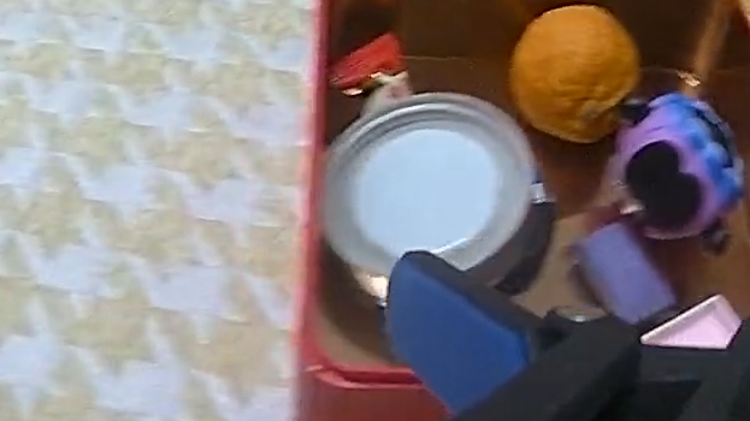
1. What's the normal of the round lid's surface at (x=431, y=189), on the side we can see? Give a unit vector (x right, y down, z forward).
x=-0.17, y=-0.55, z=-0.82
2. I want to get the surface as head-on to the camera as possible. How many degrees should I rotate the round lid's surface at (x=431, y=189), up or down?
Turn it 35 degrees down
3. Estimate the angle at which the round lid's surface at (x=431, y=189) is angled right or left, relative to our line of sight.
8 degrees left
